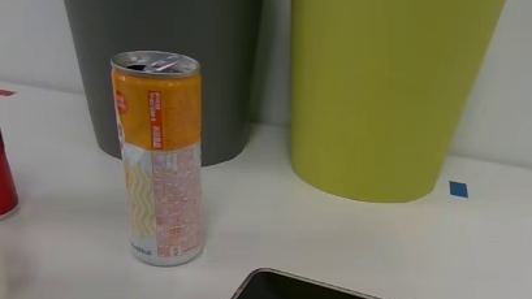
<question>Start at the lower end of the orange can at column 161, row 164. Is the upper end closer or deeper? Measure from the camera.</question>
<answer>closer</answer>
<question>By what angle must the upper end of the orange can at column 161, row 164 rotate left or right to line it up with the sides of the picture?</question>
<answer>turn it 1° right</answer>
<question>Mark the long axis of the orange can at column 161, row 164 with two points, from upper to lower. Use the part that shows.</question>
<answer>column 159, row 52 and column 164, row 266</answer>
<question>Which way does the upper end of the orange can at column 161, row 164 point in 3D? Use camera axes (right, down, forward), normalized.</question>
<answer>[0.11, -0.93, -0.34]</answer>
